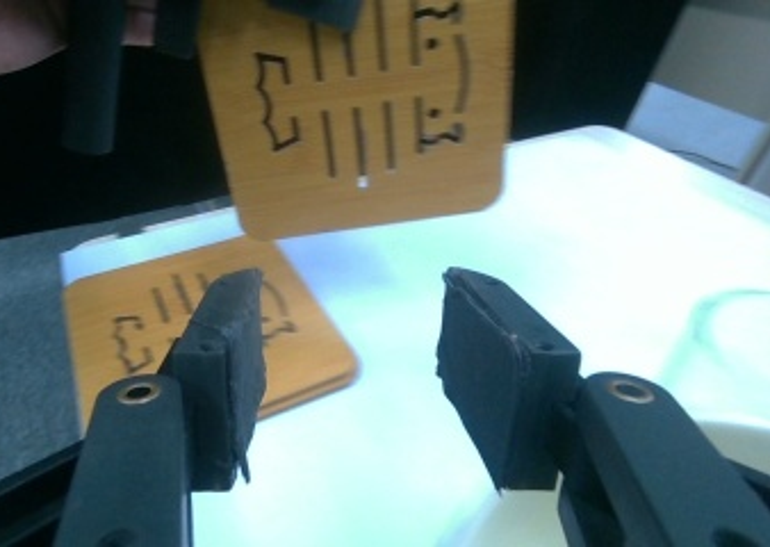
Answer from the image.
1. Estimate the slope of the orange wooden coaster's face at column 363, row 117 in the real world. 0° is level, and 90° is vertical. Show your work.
Normal (right, down, forward): [0.13, 0.48, -0.87]
Up: [0.10, -0.77, -0.63]
Result: 79 deg
